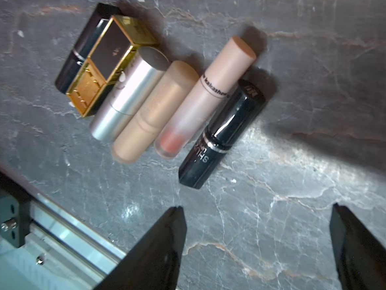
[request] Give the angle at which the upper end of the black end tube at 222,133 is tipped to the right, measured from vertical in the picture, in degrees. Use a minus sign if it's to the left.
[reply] 36
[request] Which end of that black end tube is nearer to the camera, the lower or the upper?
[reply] the upper end
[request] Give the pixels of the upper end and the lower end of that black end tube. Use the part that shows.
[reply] 256,86 and 184,187
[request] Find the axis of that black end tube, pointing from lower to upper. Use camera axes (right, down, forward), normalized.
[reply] [0.47, -0.67, -0.58]
